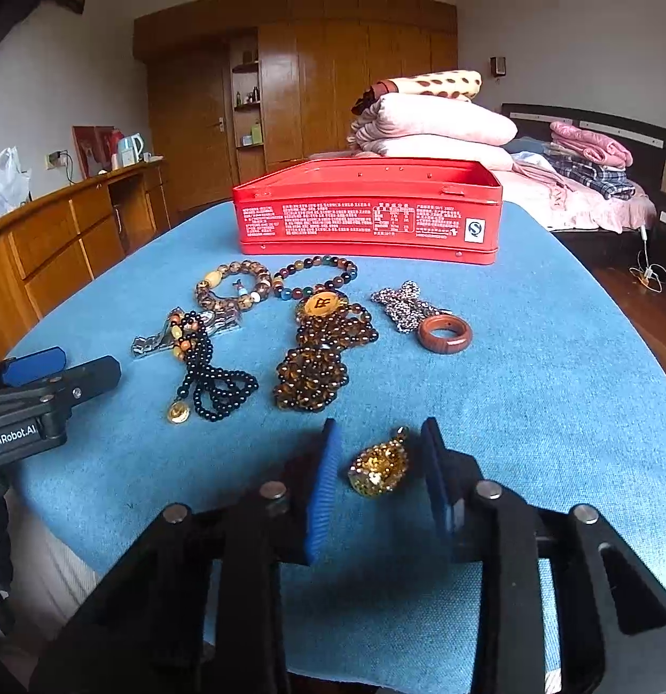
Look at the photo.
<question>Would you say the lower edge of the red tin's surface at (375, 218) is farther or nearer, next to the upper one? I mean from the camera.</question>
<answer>farther</answer>
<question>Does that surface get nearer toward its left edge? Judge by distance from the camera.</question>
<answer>no</answer>
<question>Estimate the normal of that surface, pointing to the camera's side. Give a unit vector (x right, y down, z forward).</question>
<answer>x=-0.30, y=0.59, z=-0.75</answer>
